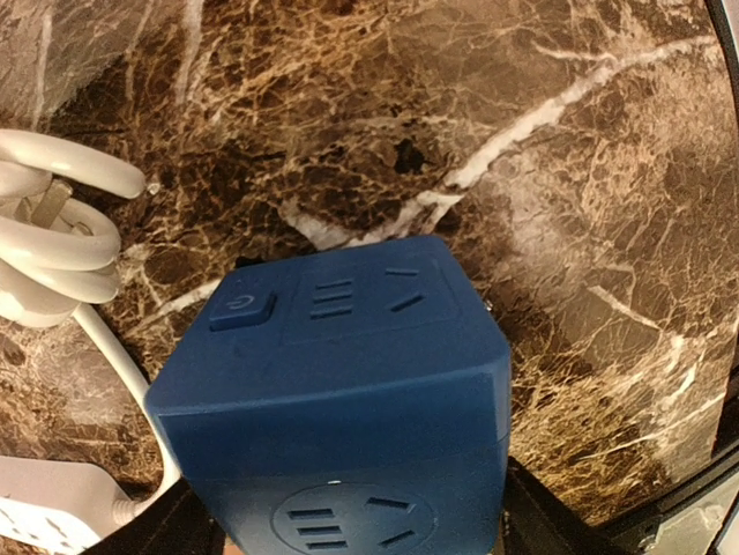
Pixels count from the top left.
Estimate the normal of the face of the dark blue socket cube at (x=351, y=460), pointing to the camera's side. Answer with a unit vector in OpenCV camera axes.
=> [0.03, 0.35, -0.94]
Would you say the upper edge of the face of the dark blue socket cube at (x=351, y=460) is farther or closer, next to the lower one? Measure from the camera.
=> Closer.
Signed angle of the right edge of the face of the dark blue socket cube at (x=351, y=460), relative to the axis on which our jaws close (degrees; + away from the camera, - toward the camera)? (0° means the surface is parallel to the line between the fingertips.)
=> 0
